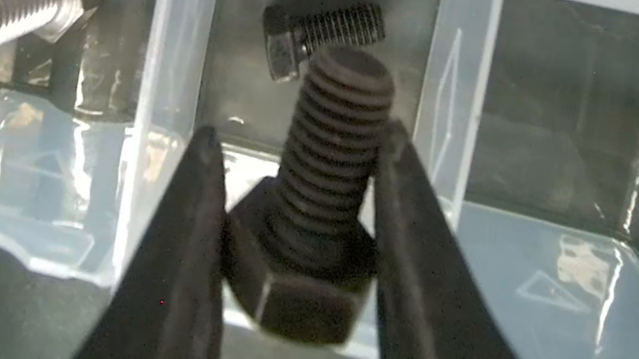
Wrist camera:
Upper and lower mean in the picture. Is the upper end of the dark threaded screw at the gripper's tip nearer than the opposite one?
yes
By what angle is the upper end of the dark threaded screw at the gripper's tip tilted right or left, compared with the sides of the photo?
17° right
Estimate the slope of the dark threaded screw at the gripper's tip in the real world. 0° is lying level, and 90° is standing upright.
6°
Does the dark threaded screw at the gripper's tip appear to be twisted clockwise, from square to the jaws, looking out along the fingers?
yes
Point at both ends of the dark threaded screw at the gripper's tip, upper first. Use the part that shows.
(363, 50) and (295, 268)
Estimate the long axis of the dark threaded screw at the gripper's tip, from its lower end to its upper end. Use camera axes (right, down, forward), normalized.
(0.34, -0.85, -0.39)
